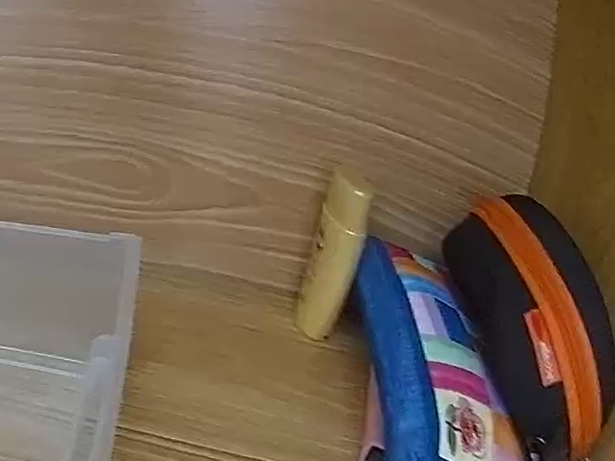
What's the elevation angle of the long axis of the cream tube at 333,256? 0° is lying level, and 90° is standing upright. 89 deg
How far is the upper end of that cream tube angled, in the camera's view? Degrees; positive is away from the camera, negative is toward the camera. -25
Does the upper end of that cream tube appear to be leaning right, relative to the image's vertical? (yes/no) yes
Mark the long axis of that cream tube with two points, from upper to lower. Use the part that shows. 354,174 and 306,338
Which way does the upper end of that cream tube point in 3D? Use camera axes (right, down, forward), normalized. x=0.28, y=-0.88, z=-0.39
